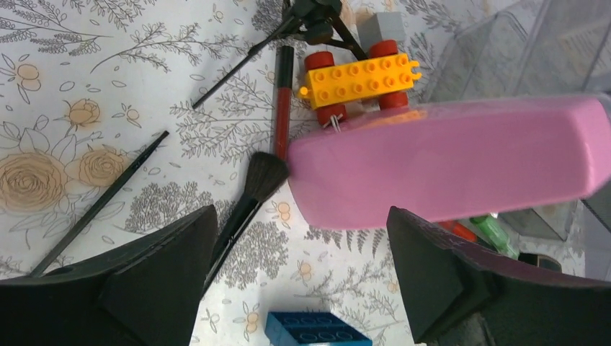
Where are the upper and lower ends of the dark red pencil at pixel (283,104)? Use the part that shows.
(286,46) and (280,159)
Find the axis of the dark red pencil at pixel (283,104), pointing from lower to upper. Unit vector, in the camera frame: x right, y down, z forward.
x=0.04, y=-1.00, z=0.07
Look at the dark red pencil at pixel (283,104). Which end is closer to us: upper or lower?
the lower end
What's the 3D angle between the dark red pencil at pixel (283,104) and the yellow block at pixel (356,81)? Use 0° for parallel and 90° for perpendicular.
72 degrees
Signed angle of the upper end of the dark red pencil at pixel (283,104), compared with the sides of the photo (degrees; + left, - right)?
-3
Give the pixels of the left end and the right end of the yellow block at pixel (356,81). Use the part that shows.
(297,94) and (420,67)
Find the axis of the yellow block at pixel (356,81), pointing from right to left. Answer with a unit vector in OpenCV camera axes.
x=-0.96, y=0.25, z=-0.15
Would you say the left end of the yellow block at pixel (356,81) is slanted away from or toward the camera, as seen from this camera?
toward the camera
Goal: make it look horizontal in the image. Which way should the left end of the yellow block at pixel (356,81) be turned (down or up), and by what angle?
turn it up by 12 degrees
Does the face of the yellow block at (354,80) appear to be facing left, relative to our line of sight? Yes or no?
no
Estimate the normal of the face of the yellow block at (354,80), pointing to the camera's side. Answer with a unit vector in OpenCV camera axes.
x=0.18, y=0.04, z=-0.98
